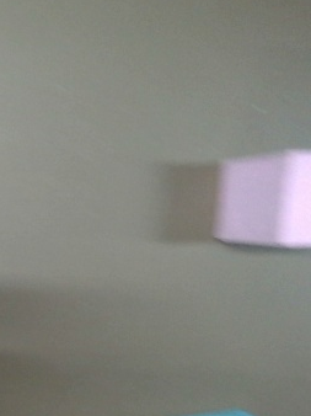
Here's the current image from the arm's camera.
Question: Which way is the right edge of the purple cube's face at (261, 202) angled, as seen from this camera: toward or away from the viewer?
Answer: toward

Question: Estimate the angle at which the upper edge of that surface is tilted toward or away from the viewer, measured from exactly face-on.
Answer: away by 1 degree

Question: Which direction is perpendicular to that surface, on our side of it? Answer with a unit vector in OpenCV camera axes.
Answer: [-0.88, 0.00, -0.48]

